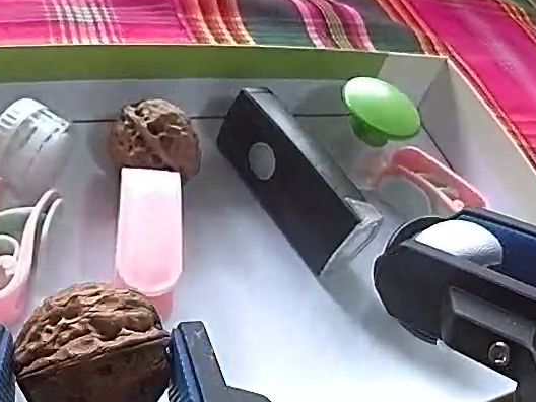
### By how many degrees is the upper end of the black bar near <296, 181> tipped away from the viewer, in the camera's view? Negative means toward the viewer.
22

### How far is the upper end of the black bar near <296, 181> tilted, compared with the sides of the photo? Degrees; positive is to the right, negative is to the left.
-38

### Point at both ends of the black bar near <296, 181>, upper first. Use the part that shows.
<230, 99> and <359, 266>

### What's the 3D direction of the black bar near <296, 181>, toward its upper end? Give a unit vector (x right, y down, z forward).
(-0.56, -0.75, 0.37)

